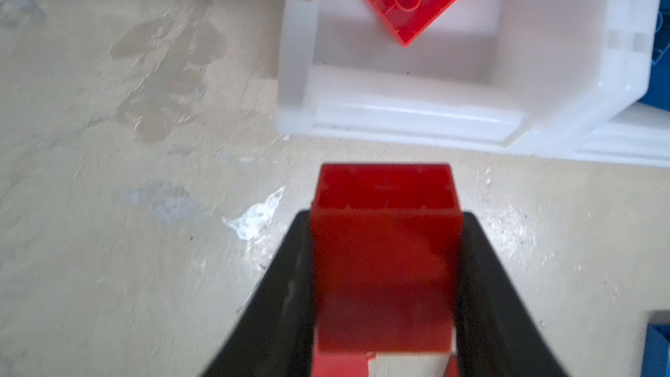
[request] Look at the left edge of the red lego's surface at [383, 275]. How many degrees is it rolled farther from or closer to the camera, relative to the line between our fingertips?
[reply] 0 deg
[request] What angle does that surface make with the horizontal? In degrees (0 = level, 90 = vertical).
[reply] 15 deg
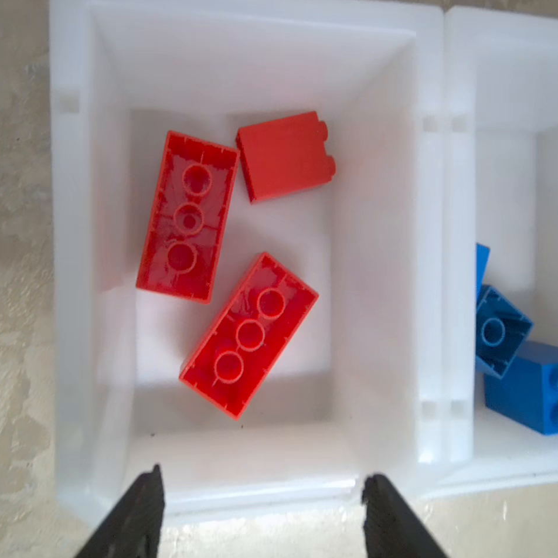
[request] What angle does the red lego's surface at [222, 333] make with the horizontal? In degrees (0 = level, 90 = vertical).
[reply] 7 deg
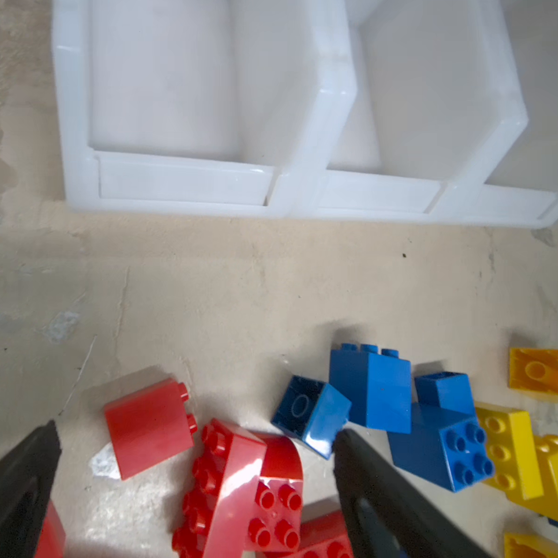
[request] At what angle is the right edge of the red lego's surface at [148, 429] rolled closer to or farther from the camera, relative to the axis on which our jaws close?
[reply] farther from the camera by 17 deg
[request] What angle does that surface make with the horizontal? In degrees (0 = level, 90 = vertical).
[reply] 2 deg
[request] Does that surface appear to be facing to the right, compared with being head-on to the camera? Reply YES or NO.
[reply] YES
